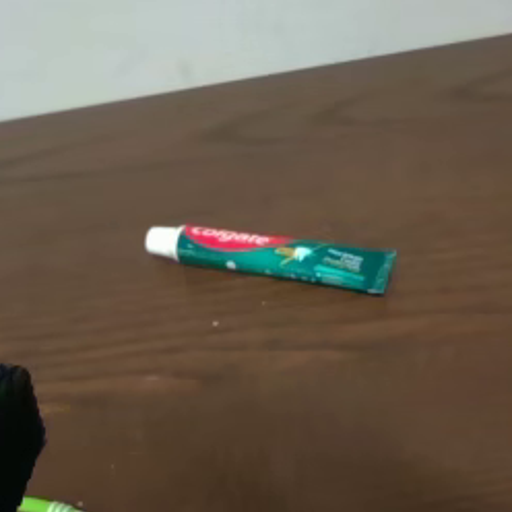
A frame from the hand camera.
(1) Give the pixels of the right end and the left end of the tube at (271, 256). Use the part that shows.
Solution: (393, 275) and (146, 237)
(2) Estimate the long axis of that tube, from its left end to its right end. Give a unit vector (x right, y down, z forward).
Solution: x=0.92, y=0.15, z=-0.37
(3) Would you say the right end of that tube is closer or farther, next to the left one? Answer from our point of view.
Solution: Closer
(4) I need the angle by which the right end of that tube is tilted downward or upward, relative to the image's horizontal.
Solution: Down by 9°
